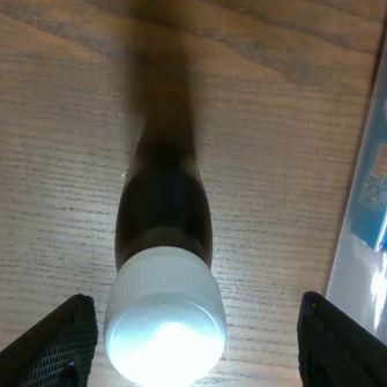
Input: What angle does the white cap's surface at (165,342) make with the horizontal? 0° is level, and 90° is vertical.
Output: 3 degrees
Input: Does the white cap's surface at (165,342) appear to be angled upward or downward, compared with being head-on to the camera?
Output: Down
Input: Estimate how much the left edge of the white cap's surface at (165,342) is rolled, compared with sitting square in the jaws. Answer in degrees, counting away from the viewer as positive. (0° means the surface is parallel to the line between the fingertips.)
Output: -4
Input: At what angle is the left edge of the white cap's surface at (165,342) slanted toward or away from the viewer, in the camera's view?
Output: 1 degree toward
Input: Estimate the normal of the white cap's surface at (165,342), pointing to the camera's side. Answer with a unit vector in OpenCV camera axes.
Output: (0.08, 0.38, -0.92)
